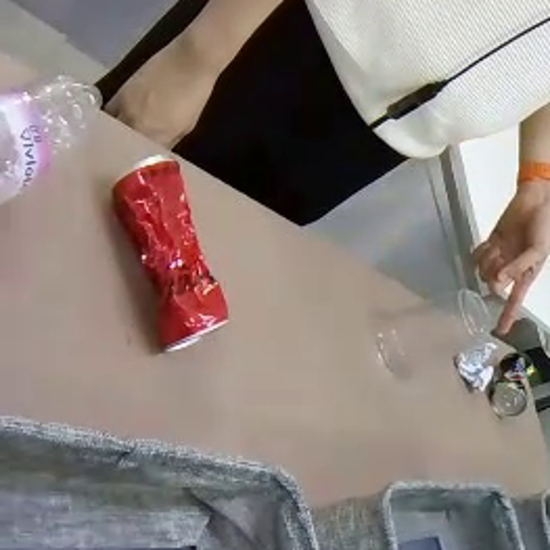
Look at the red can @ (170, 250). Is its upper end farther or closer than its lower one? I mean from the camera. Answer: Farther
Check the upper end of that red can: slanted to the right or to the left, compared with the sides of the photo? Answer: Left
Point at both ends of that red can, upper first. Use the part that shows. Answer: (139, 163) and (205, 337)
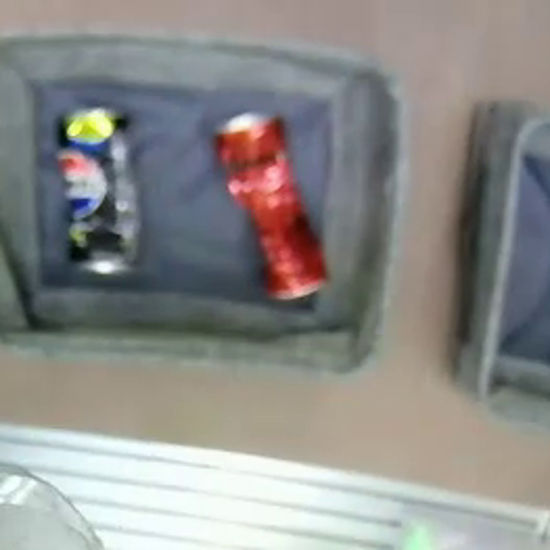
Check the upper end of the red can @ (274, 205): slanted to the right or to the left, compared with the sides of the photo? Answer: Left
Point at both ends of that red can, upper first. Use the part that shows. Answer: (233, 117) and (311, 294)
